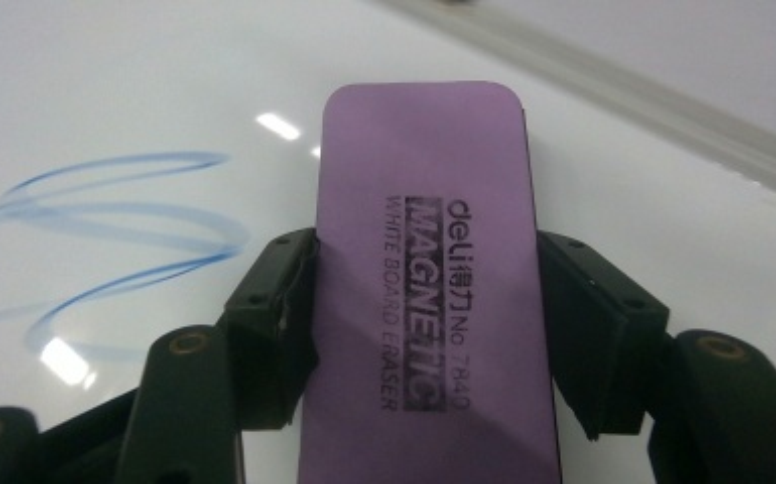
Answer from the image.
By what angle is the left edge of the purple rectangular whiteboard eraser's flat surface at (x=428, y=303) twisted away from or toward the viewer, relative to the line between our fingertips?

away by 4°

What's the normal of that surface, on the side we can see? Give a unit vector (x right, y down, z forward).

(-0.05, -0.25, -0.97)

